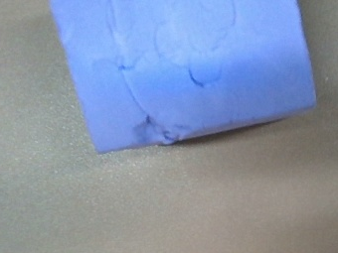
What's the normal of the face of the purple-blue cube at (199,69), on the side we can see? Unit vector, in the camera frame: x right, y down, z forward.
x=-0.19, y=0.05, z=-0.98
